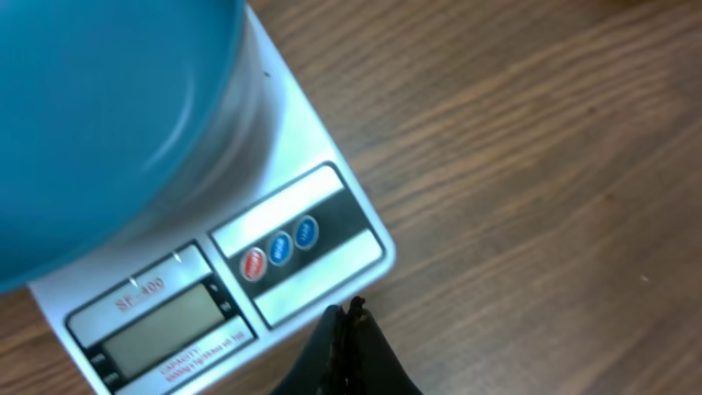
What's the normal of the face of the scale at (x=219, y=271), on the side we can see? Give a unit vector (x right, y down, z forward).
x=0.11, y=-0.01, z=-0.99
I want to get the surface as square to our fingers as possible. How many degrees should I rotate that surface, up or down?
Turn it 27° down.
